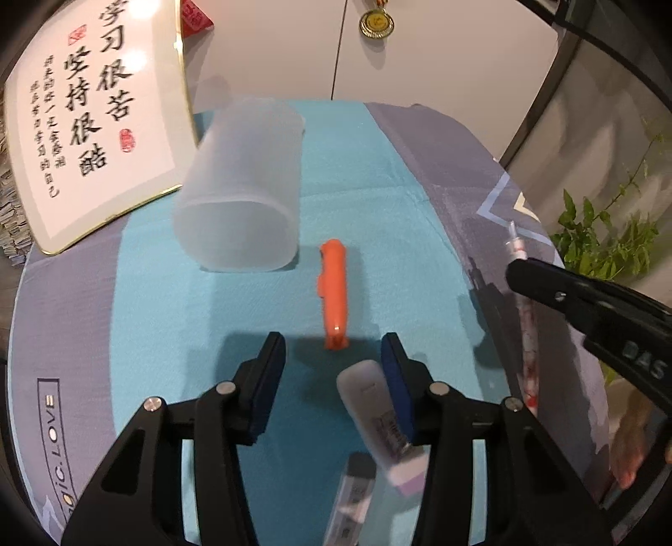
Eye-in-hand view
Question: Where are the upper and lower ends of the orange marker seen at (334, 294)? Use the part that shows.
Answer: (332, 239) and (336, 350)

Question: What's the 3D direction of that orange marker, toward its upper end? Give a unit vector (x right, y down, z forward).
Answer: x=-0.04, y=-0.89, z=0.45

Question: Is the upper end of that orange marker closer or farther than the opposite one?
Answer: farther

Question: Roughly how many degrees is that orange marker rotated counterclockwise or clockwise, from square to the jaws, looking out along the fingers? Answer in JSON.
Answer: {"direction": "CCW", "degrees": 3}

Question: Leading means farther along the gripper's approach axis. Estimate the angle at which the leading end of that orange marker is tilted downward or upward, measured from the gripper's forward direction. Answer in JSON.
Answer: {"direction": "up", "degrees": 48}

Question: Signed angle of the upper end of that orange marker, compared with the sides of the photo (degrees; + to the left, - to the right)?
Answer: 2

